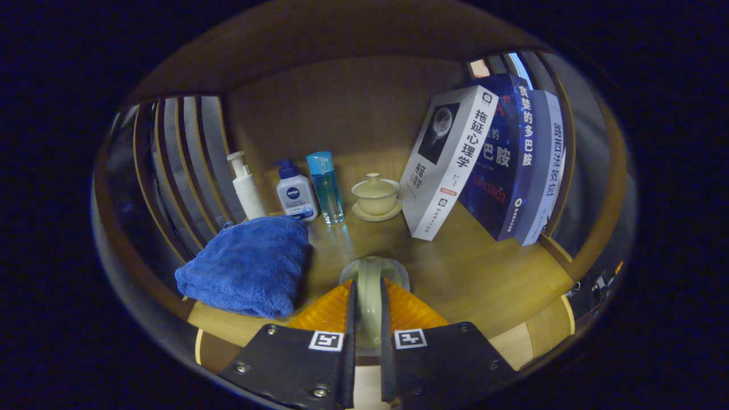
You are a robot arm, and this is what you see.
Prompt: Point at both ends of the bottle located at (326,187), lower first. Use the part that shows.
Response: (335,223) and (317,152)

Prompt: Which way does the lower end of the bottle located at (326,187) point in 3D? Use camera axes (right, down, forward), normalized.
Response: x=0.11, y=0.86, z=0.50

